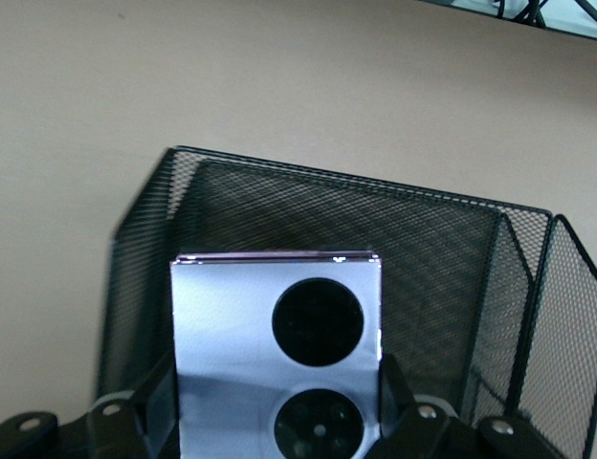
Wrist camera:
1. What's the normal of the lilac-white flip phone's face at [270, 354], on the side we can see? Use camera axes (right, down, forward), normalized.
x=-0.01, y=0.05, z=-1.00
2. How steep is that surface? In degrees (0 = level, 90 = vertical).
4 degrees
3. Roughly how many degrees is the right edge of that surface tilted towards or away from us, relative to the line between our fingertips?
0 degrees
